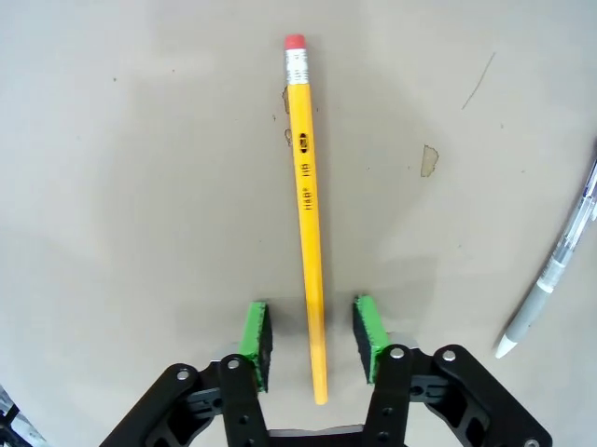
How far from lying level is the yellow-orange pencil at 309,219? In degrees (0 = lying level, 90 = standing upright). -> 0°
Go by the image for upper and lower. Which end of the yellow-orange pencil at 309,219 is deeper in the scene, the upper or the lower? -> the lower end
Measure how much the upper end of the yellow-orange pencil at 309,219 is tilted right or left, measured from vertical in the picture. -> 4° left
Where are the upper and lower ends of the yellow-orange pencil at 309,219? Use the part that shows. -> 295,34 and 321,403
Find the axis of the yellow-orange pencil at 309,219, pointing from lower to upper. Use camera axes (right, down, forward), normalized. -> x=-0.08, y=-0.91, z=-0.41
